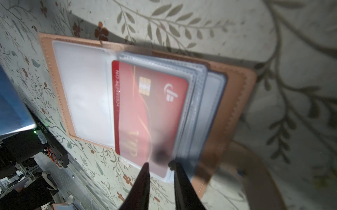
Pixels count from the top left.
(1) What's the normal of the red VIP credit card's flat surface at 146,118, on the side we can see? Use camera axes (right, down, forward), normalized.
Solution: (-0.33, 0.38, -0.86)
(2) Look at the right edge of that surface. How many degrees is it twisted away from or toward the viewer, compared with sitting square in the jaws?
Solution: Toward by 21°.
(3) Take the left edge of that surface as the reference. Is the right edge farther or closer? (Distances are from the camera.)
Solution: Closer.
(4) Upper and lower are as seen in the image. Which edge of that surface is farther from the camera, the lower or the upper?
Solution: Lower.
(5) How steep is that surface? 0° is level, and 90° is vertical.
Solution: 8°.
